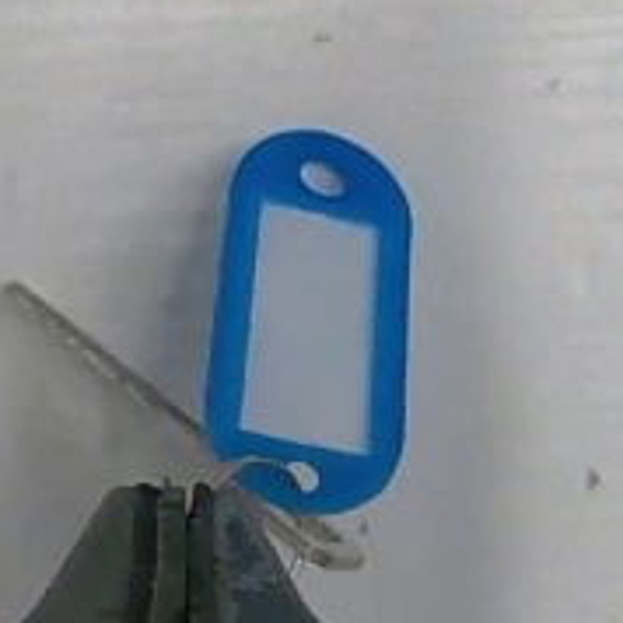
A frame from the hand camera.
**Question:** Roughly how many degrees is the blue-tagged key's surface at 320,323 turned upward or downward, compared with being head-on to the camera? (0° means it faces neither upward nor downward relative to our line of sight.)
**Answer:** Up by 11°.

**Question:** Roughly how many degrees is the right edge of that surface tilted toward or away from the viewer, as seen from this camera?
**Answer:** Away by 11°.

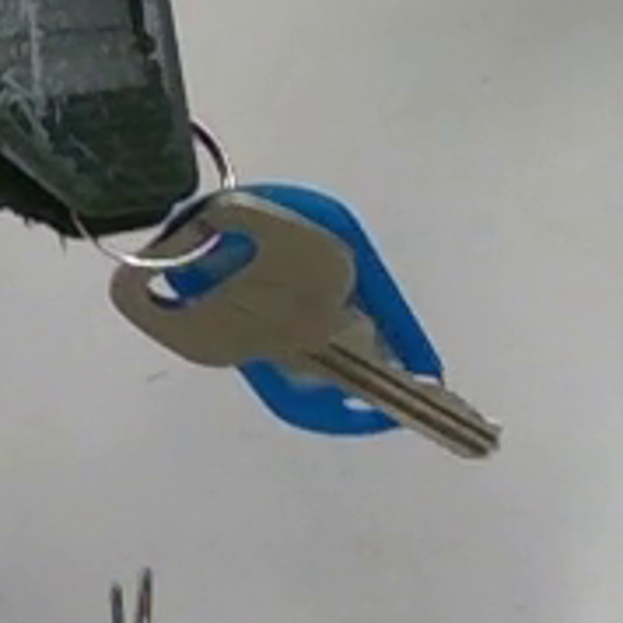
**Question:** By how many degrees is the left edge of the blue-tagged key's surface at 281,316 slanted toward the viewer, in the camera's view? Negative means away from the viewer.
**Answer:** -2

